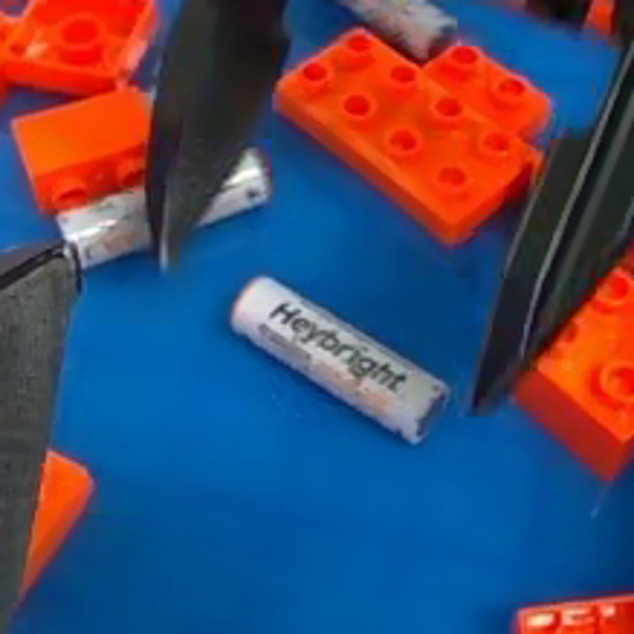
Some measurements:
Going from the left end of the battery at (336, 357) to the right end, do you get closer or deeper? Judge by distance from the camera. Closer
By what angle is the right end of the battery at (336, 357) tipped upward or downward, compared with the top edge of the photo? Down by 32°
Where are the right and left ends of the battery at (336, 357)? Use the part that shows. (435, 419) and (239, 296)
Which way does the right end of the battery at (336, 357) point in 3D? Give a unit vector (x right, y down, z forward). (0.81, 0.50, -0.33)
